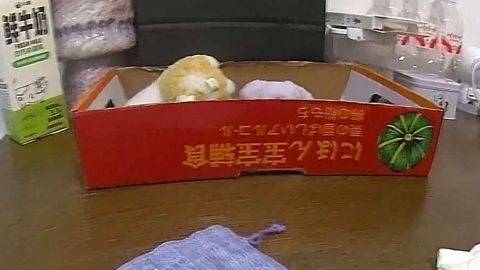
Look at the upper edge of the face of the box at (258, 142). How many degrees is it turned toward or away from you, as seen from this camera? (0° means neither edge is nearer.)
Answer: 22° toward
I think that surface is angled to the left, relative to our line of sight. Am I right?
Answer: no
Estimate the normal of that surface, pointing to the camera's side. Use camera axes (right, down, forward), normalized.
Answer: [0.14, 0.36, -0.92]
